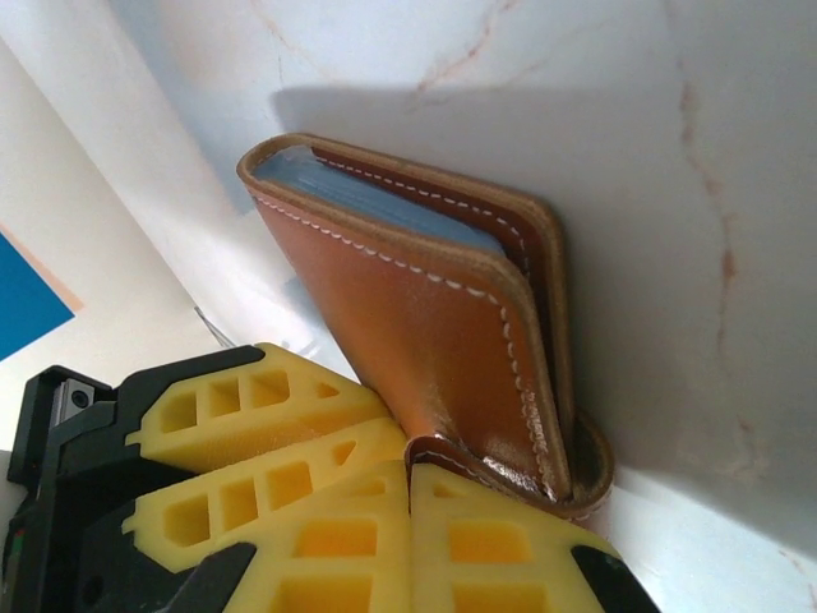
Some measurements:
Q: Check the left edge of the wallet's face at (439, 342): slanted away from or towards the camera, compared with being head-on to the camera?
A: Away from the camera
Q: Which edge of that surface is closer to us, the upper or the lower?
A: The upper edge
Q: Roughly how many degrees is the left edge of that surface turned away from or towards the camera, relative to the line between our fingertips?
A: Away from the camera by 44°
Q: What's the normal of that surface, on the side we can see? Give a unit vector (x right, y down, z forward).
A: (-0.70, 0.57, -0.42)
